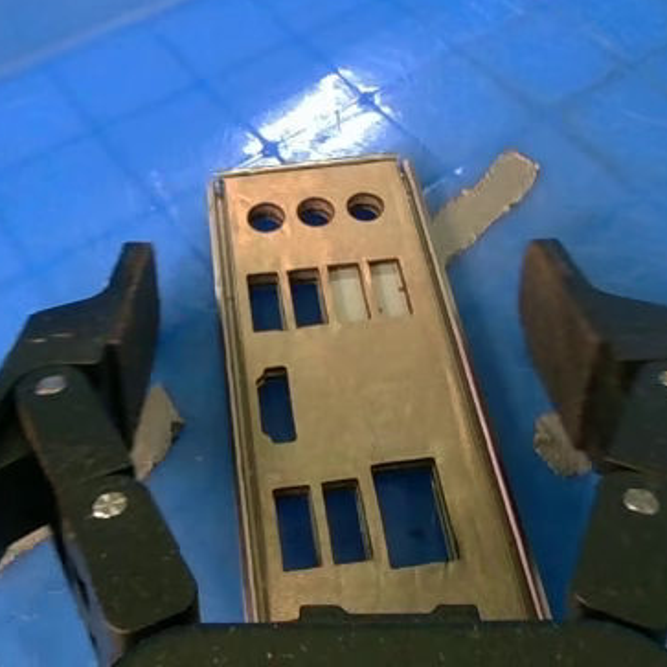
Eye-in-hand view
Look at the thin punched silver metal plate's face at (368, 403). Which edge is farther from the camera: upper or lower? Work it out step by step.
Normal (right, down, forward): [0.01, -0.50, -0.87]
Result: upper
